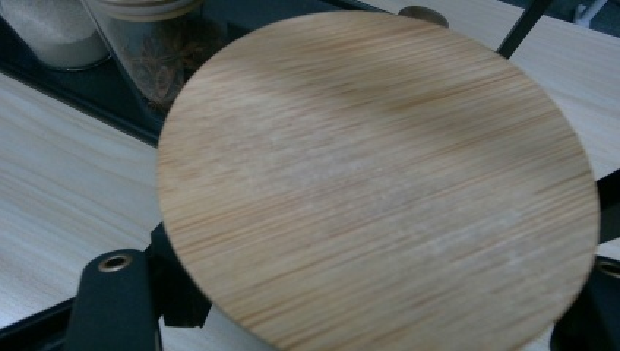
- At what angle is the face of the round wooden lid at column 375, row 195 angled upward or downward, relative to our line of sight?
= 24° up
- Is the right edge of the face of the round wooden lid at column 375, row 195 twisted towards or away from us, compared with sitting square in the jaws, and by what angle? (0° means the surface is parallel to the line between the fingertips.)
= 1° away
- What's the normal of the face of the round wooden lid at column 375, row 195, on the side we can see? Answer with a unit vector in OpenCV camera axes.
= x=0.03, y=-0.45, z=-0.89
